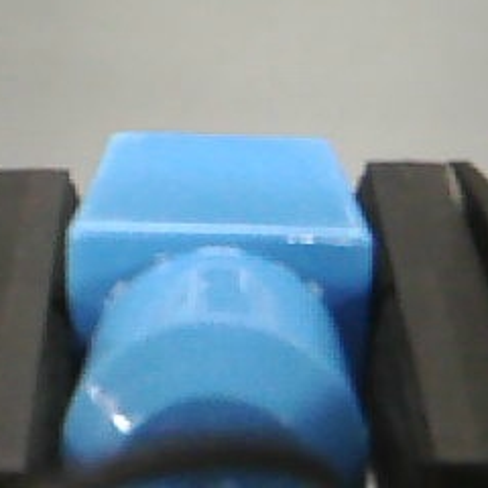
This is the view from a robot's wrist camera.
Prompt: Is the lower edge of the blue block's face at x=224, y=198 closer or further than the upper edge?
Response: Closer

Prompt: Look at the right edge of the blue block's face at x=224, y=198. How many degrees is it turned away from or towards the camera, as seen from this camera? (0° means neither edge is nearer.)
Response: Away by 3°

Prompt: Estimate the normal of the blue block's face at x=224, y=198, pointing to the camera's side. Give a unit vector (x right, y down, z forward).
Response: x=0.04, y=-0.81, z=-0.59

